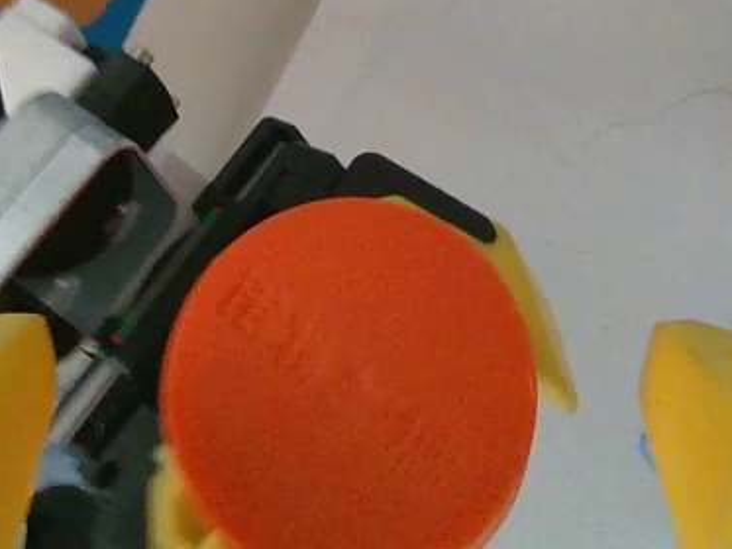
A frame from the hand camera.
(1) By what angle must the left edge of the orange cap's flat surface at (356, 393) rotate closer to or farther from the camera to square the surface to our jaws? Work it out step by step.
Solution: Normal (right, down, forward): x=-0.05, y=-0.21, z=-0.98
Line between the fingertips: x=1.00, y=0.00, z=0.03
Result: turn it closer to the camera by 5 deg
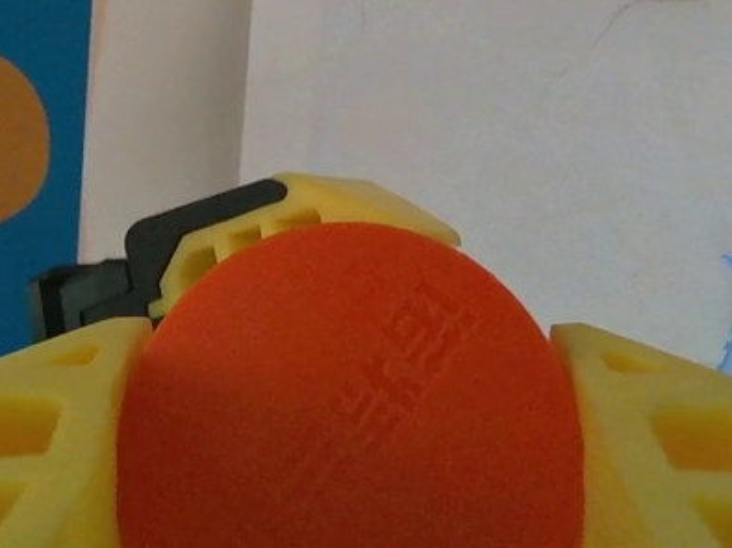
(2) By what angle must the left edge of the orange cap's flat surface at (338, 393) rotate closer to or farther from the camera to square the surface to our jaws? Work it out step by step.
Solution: Normal (right, down, forward): x=0.03, y=-0.28, z=-0.96
Line between the fingertips: x=1.00, y=0.00, z=0.02
Result: turn it farther from the camera by 1 deg
